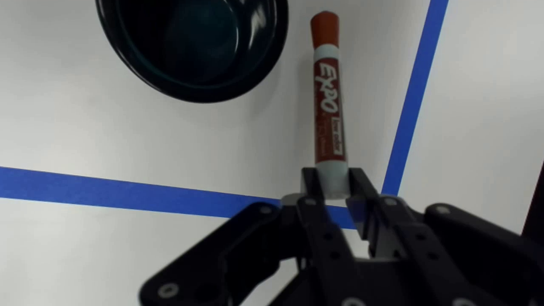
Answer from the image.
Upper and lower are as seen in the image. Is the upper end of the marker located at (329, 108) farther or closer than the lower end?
Farther
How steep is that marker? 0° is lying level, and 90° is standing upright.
32 degrees
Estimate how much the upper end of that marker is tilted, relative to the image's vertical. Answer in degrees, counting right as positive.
-2
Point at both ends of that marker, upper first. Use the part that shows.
(325, 11) and (332, 199)
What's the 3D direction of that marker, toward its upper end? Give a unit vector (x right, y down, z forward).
(0.04, -0.92, 0.40)
